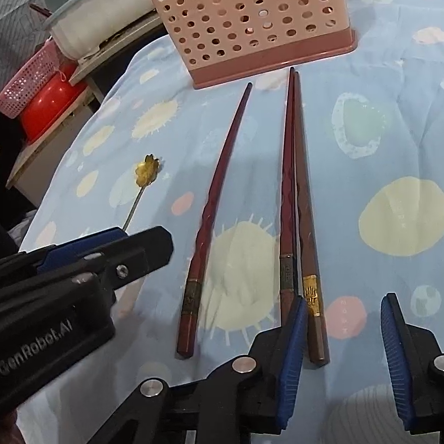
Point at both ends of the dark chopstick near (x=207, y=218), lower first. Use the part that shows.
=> (x=184, y=357) and (x=250, y=82)
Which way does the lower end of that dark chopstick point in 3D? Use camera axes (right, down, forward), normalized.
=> (-0.17, 0.80, -0.58)
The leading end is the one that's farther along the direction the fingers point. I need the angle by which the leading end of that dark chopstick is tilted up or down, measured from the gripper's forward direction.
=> 39 deg up.
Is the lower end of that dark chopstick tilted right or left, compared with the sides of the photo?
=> Left.
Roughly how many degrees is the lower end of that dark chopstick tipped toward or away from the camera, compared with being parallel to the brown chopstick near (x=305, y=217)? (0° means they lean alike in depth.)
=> 1 deg away.
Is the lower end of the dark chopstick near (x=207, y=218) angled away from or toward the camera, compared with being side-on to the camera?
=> Toward.
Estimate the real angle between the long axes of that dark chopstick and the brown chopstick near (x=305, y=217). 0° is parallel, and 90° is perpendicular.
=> 5 deg.
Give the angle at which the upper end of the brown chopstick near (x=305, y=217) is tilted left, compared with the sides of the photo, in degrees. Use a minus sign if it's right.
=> 5
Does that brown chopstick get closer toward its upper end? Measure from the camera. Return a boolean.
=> False
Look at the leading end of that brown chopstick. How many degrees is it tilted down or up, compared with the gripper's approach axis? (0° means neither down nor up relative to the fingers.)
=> 40 deg up.
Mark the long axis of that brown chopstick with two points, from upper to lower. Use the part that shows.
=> (x=295, y=69) and (x=320, y=365)
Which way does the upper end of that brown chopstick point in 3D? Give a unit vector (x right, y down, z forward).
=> (0.09, -0.80, 0.60)
